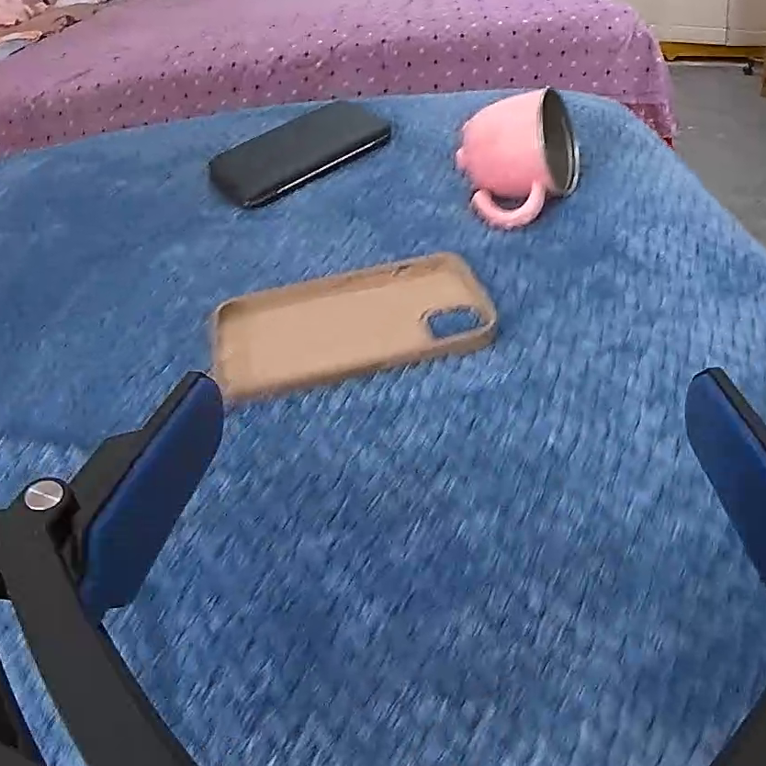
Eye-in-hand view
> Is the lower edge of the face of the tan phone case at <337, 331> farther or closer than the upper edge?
closer
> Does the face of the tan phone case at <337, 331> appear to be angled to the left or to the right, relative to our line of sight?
to the left
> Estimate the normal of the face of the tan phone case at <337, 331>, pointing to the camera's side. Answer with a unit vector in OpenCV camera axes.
x=-0.09, y=-0.66, z=-0.75
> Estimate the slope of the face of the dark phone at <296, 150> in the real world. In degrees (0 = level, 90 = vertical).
8 degrees
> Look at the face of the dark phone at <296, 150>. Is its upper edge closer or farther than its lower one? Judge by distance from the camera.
farther
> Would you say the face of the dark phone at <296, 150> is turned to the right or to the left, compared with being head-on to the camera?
to the left
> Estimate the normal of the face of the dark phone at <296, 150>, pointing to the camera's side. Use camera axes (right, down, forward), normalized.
x=-0.07, y=-0.54, z=-0.84
